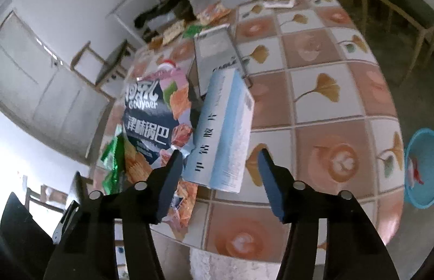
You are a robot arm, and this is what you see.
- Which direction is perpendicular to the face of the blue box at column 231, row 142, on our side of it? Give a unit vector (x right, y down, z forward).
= (0.83, 0.03, -0.55)
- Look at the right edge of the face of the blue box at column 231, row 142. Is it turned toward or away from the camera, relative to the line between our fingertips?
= Away.
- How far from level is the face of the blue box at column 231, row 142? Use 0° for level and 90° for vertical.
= 86°.
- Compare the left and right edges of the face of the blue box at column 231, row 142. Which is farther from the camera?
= Right.
